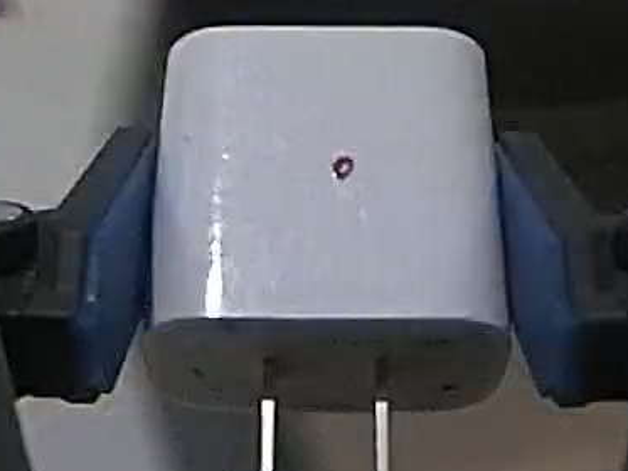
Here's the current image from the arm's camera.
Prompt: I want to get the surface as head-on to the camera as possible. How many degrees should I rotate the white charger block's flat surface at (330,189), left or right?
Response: Turn it 1° left.

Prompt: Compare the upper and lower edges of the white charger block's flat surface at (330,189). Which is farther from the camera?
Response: The upper edge.

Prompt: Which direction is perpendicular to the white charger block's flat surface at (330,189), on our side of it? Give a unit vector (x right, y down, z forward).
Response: [0.01, -0.52, -0.85]

